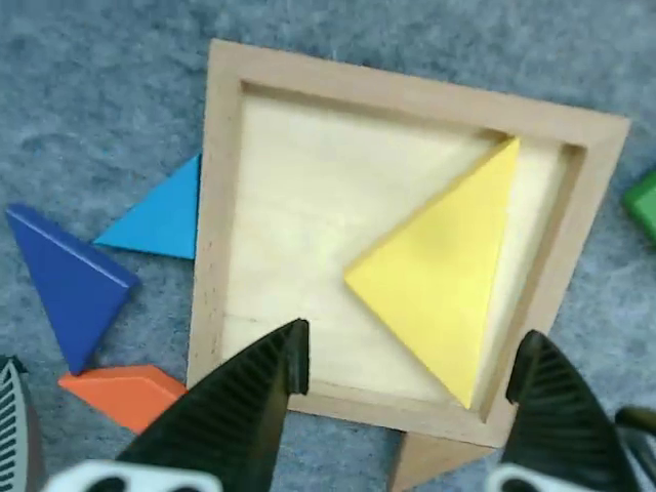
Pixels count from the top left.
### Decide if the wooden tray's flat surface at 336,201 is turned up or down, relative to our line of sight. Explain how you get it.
Normal (right, down, forward): x=-0.07, y=0.36, z=-0.93
Result: Down.

